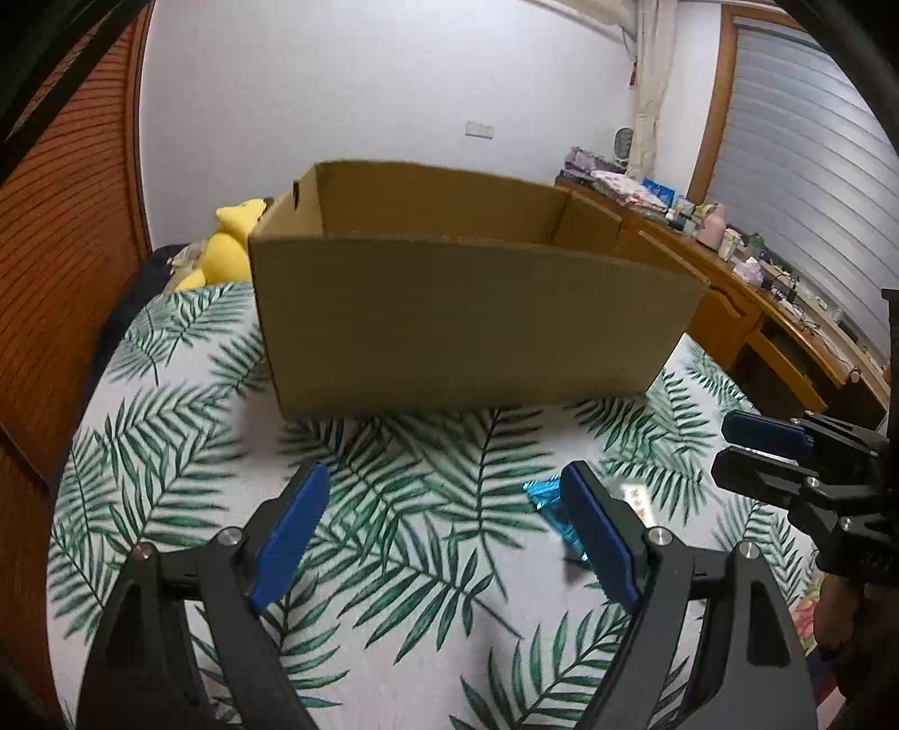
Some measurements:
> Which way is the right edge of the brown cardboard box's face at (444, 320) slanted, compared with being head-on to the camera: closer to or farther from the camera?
farther
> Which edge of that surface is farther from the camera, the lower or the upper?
lower
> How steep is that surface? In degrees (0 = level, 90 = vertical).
87°
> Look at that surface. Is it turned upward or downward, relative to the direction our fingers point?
down
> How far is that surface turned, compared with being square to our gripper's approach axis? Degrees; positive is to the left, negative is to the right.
-15
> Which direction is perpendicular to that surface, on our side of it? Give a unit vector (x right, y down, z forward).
x=0.23, y=0.69, z=-0.68
